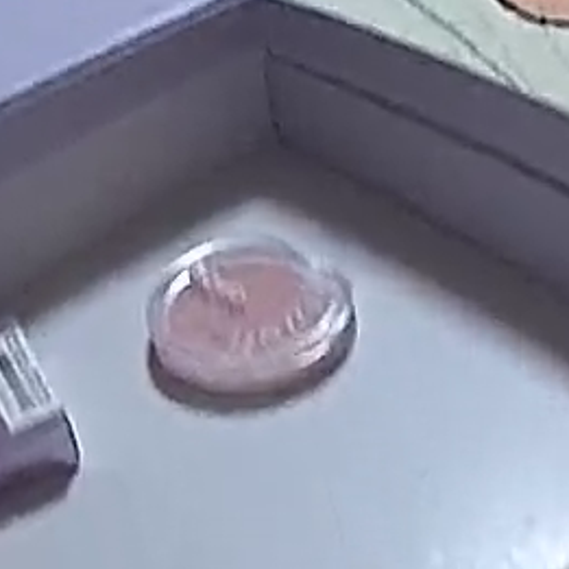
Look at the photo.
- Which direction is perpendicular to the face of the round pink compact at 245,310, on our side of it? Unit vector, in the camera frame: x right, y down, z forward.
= [-0.14, -0.72, -0.68]
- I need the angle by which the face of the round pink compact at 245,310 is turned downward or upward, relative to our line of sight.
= 46° upward
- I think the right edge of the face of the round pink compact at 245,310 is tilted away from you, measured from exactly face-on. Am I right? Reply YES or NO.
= NO
